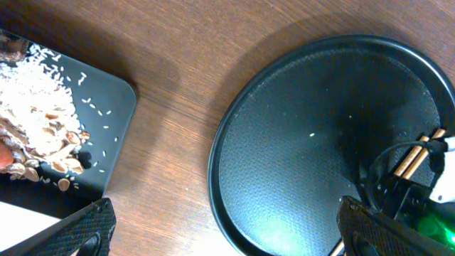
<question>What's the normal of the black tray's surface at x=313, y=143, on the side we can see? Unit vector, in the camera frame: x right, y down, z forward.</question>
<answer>x=0.09, y=0.26, z=-0.96</answer>
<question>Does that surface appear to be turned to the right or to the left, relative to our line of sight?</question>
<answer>right</answer>
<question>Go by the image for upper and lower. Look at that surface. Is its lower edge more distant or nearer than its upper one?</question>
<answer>more distant</answer>
